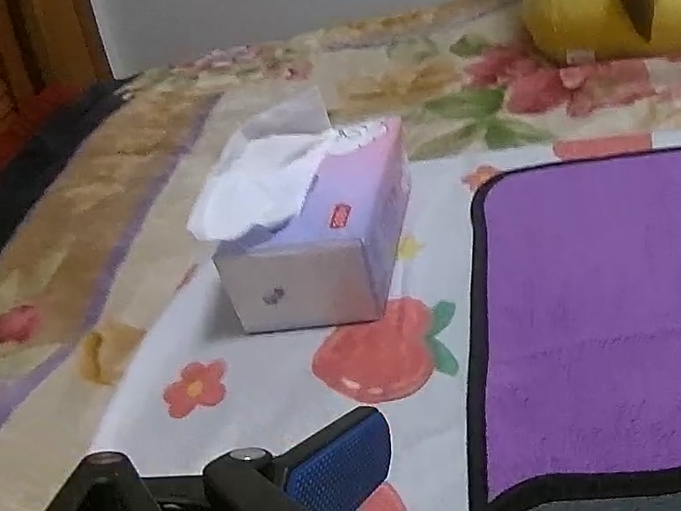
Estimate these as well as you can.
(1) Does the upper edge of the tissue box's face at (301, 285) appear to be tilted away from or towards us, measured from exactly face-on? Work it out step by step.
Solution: Normal (right, down, forward): (-0.20, 0.55, -0.81)
Result: Towards.
